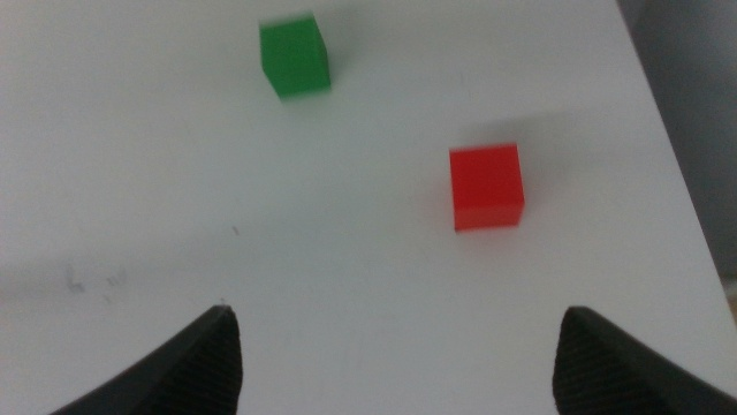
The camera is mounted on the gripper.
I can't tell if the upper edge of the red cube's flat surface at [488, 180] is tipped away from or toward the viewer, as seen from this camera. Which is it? away from the viewer
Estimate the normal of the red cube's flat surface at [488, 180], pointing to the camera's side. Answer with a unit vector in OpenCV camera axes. [-0.17, -0.33, -0.93]
